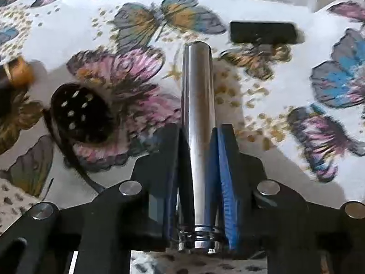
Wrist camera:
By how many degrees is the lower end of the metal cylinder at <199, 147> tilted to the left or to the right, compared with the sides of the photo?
1° to the right.
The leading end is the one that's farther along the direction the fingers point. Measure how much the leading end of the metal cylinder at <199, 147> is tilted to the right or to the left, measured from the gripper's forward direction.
1° to the left.
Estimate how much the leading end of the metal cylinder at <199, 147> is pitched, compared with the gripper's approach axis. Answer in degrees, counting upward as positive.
30
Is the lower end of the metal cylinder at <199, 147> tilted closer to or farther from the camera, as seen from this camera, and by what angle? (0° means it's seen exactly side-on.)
33° closer to the camera.
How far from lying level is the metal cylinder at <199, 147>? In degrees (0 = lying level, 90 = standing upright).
2°.
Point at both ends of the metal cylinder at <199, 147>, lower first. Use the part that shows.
<201, 252> and <197, 41>
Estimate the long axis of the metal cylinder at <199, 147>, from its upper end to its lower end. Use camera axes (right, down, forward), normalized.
(-0.02, 0.86, -0.51)
